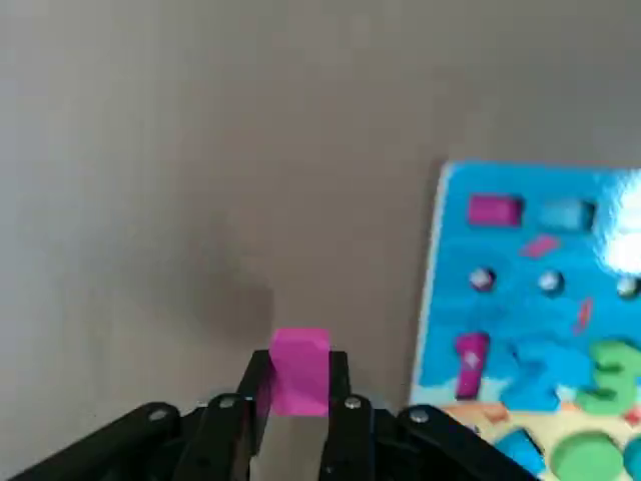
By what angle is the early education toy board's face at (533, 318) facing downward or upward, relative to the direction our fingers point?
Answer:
Down by 7 degrees
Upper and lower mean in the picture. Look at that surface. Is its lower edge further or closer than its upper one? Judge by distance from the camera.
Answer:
Further
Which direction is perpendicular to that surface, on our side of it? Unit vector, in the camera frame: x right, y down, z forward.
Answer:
x=-0.02, y=0.23, z=-0.97
